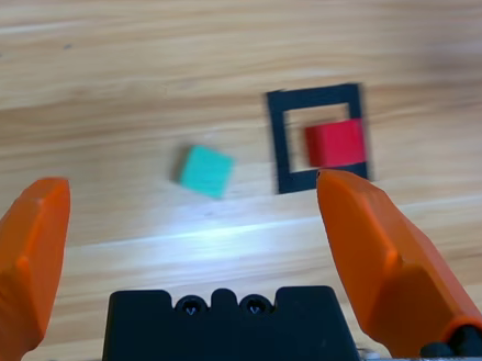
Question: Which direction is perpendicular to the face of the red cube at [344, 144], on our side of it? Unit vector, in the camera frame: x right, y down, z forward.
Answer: [0.22, 0.02, -0.98]

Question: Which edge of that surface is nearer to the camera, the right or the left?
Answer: The left edge

